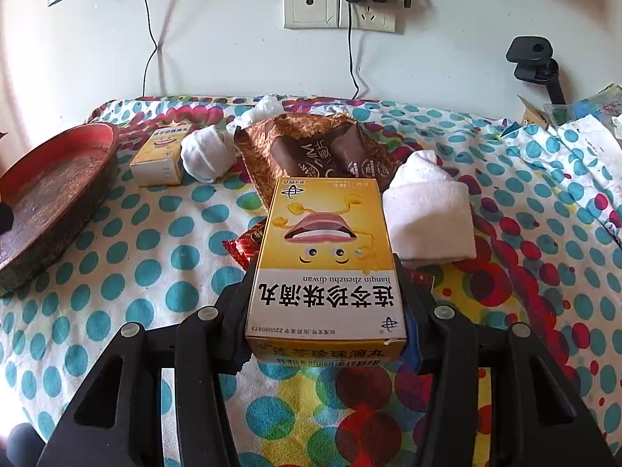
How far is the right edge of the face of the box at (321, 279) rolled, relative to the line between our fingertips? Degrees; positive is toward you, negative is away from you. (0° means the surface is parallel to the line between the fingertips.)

1

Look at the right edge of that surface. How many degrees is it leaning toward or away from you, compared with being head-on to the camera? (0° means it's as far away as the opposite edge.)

Toward me by 1°.

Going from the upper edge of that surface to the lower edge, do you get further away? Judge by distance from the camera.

No.

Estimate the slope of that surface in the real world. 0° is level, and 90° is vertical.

1°.

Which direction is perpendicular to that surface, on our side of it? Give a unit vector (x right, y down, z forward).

x=-0.04, y=-0.67, z=-0.74

